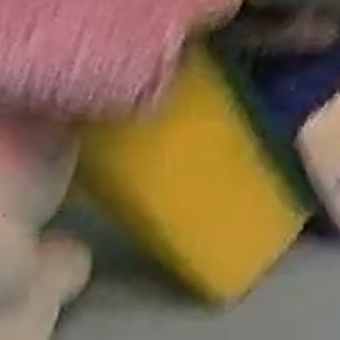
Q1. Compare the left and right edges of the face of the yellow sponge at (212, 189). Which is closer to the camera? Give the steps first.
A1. Normal (right, down, forward): x=0.54, y=0.40, z=-0.74
Result: Left

